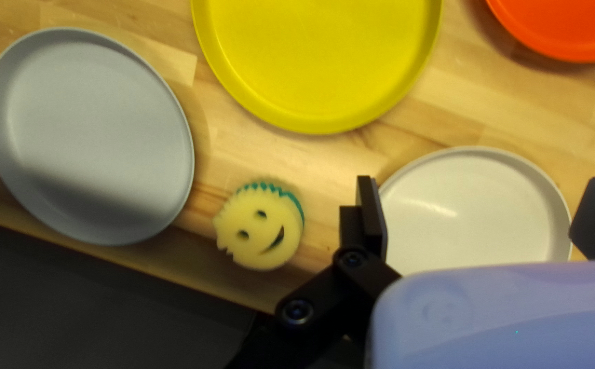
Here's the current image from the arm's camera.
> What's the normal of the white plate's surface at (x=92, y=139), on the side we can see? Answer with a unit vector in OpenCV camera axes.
x=-0.13, y=0.28, z=-0.95
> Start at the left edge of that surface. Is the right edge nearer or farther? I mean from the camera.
Nearer
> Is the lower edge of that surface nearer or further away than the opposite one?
Further away
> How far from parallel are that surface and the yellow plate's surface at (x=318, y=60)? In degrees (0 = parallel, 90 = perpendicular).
1 degree
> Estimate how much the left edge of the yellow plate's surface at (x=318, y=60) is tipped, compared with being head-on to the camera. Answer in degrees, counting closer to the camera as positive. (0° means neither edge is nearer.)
-6
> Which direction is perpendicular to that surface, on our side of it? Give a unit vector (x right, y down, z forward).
x=-0.15, y=0.29, z=-0.94
